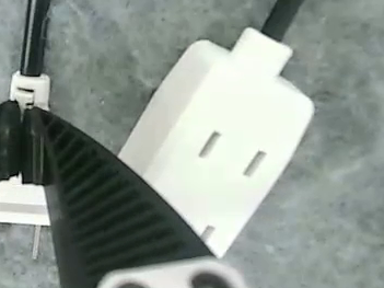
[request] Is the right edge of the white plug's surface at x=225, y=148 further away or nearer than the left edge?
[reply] Further away
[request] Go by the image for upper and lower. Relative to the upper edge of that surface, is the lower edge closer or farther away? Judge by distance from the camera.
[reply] Farther away
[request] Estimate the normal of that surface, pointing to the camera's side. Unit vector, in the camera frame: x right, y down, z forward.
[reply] x=0.23, y=0.46, z=-0.86
